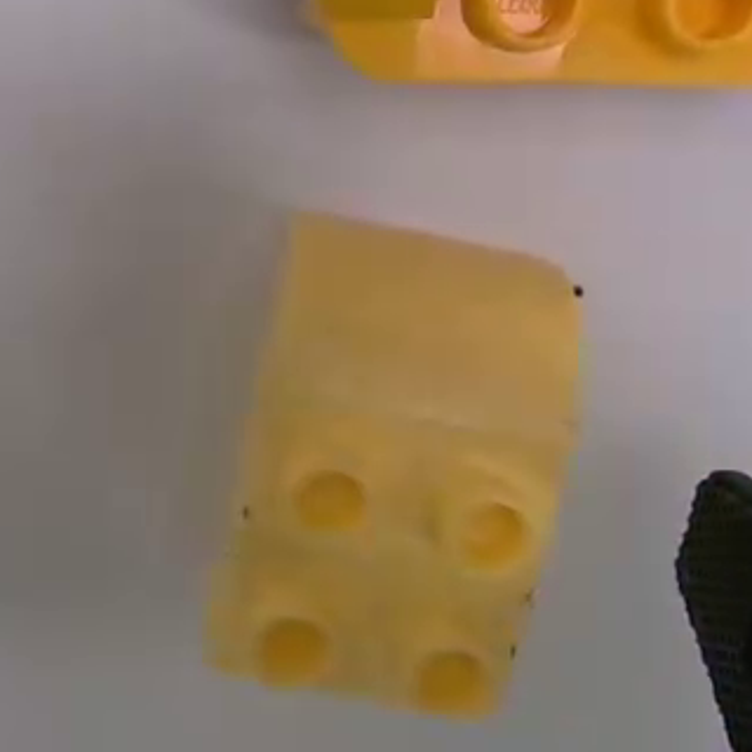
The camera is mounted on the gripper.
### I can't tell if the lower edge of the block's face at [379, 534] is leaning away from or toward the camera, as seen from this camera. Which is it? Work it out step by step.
Normal (right, down, forward): (0.12, 0.38, -0.92)
Result: Away.

